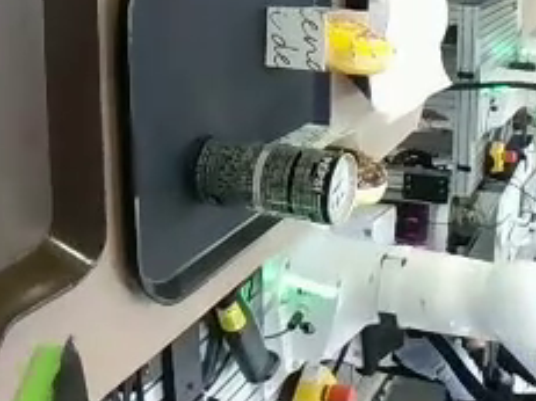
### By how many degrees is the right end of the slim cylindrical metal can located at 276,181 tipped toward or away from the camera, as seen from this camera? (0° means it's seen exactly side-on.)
toward by 25 degrees

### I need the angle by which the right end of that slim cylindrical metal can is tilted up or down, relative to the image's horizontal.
down by 8 degrees

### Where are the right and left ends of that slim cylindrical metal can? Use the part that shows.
357,192 and 195,170

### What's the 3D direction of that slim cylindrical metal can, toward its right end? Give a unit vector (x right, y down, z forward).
(0.89, 0.13, -0.43)

